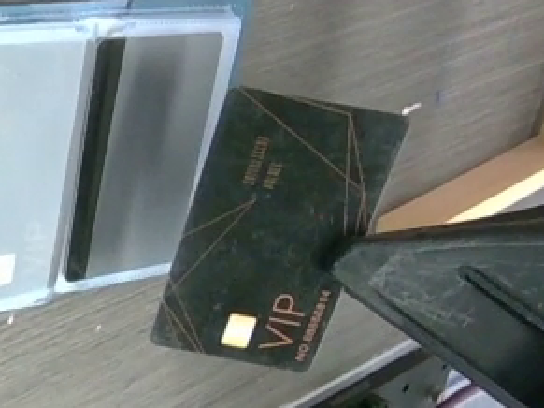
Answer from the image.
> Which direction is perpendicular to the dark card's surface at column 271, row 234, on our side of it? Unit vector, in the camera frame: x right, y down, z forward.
(0.30, 0.25, -0.92)
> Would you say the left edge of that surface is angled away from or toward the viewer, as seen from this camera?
toward the viewer
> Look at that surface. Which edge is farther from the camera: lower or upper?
the lower edge
